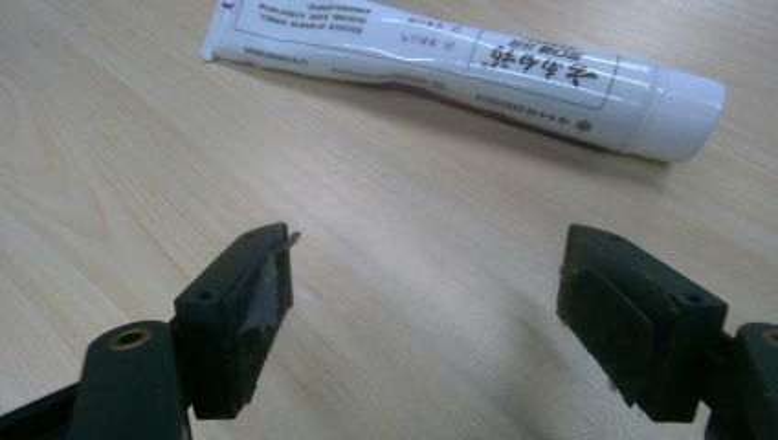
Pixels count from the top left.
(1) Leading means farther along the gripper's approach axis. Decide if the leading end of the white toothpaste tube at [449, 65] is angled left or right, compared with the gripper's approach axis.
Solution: Left
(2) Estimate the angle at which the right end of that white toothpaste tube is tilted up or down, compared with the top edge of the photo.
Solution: Down by 10 degrees
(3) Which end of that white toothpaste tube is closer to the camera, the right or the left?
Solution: The right end
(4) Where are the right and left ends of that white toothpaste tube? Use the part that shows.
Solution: [719, 116] and [203, 21]
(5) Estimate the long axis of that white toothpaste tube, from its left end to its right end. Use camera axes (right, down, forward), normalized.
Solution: x=0.91, y=0.29, z=-0.30
